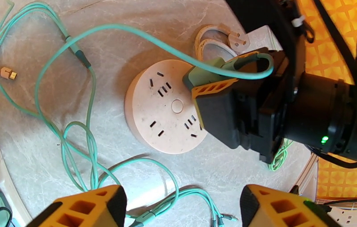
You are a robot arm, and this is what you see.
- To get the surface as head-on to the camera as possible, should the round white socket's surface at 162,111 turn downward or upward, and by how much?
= turn it 1 degree down
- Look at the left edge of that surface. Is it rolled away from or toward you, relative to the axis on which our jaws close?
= toward
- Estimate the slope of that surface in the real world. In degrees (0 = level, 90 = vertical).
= 1 degree
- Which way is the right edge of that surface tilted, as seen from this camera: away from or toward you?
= away
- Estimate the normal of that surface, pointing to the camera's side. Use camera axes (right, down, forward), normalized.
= [0.50, -0.02, -0.86]
